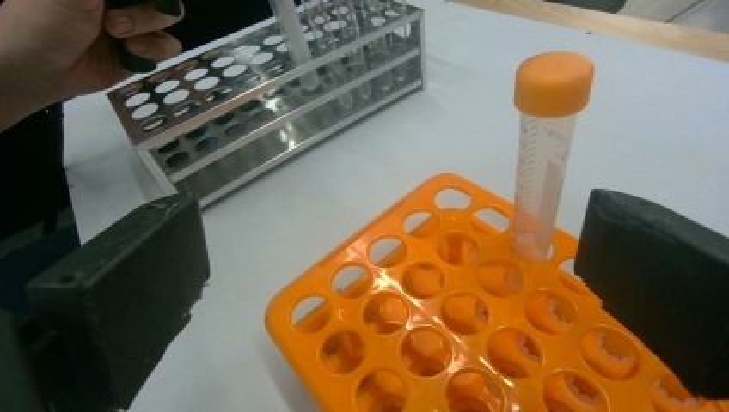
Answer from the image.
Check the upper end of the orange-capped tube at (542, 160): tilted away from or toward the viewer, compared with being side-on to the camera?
toward the viewer
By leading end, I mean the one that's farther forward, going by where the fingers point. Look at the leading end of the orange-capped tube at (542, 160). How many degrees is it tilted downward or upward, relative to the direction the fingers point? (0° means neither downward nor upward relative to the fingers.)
downward by 62°
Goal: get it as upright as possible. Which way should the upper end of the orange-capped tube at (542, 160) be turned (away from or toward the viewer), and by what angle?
turn it away from the viewer by 1°
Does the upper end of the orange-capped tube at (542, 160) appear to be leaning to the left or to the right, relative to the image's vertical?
to the right
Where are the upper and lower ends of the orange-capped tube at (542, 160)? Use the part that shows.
(558, 52) and (528, 260)
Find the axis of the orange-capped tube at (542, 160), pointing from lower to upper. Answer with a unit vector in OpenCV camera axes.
x=-0.22, y=-0.68, z=-0.70
